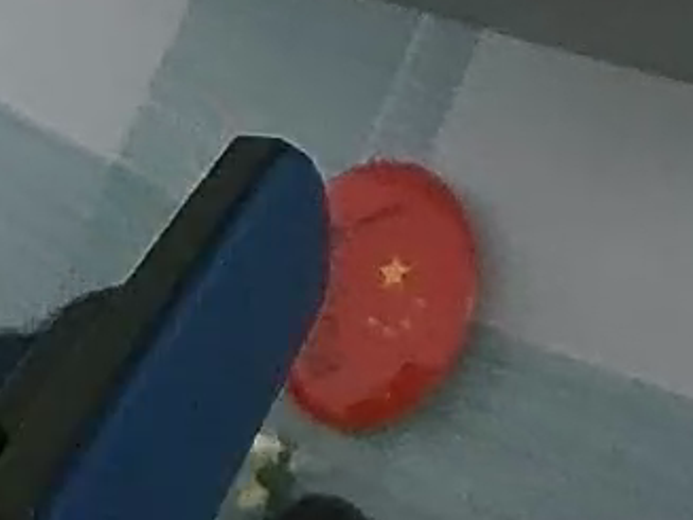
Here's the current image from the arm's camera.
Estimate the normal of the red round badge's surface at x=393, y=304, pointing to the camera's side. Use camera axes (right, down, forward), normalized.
x=-0.60, y=-0.33, z=-0.72
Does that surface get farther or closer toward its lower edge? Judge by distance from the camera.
Closer.
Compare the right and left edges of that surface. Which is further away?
The left edge.
